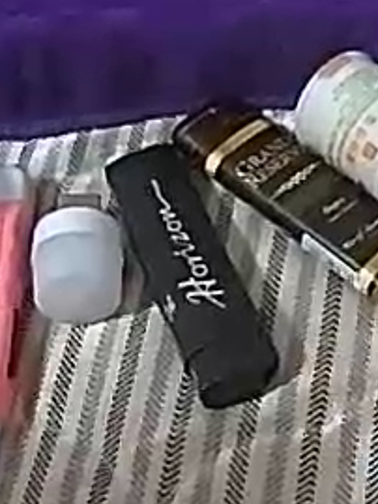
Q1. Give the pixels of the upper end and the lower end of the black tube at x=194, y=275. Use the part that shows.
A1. x=142, y=146 and x=249, y=403

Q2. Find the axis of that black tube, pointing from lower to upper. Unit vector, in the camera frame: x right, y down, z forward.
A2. (-0.30, -0.72, 0.63)

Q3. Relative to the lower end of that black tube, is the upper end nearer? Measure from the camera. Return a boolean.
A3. False

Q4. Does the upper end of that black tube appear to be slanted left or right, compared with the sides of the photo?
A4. Left

